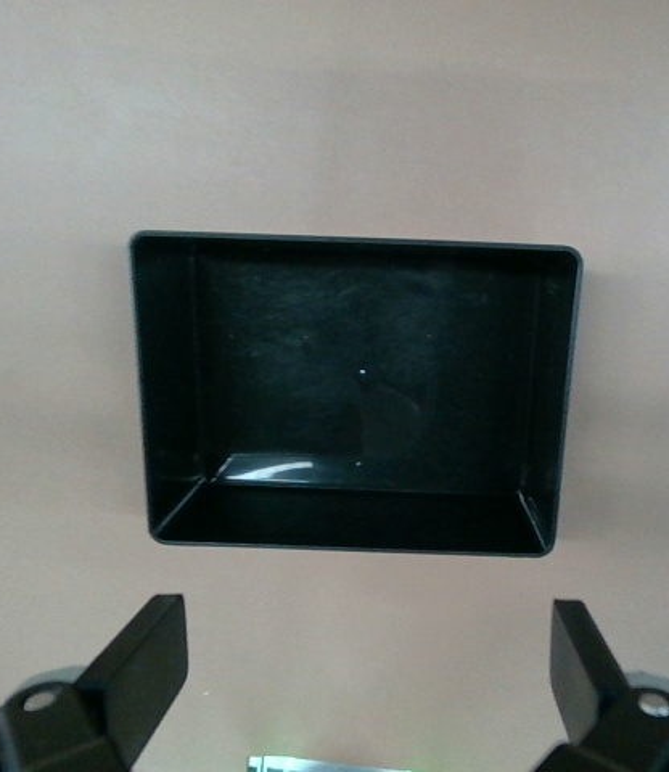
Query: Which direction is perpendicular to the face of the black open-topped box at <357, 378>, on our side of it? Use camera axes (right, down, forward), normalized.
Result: x=-0.13, y=0.22, z=-0.97
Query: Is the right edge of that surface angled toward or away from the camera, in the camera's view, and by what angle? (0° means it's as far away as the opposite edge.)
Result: 5° toward the camera.
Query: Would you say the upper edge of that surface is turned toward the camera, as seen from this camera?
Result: Yes.
